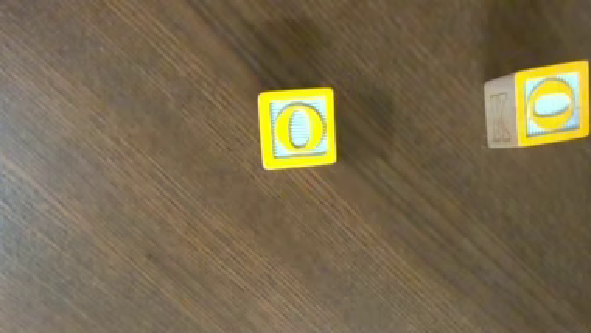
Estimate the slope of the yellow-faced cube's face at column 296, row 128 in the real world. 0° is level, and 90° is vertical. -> 1°.
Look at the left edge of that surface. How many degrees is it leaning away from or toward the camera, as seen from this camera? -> Toward the camera by 3°.
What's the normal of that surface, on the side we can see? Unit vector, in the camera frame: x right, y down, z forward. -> [0.05, 0.02, -1.00]
